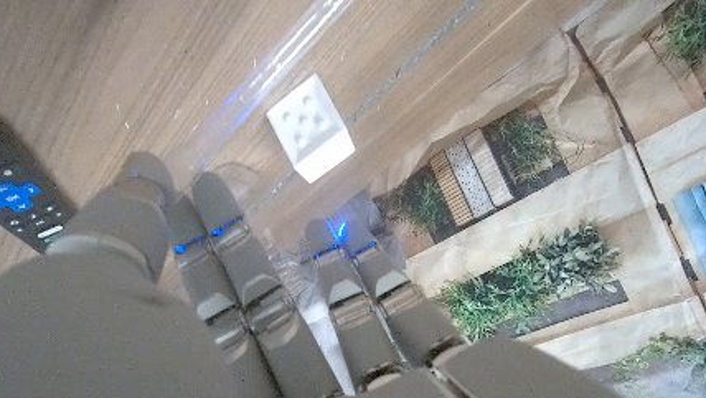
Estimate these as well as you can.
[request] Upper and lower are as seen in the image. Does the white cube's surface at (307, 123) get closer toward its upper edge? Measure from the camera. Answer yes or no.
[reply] no
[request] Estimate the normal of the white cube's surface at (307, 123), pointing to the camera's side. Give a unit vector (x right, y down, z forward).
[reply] [-0.15, -0.26, -0.95]
